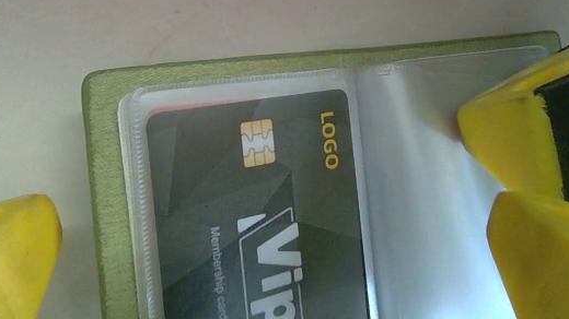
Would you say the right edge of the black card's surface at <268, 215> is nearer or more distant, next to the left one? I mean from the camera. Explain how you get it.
Normal (right, down, forward): x=0.39, y=0.13, z=-0.91
Result: More distant.
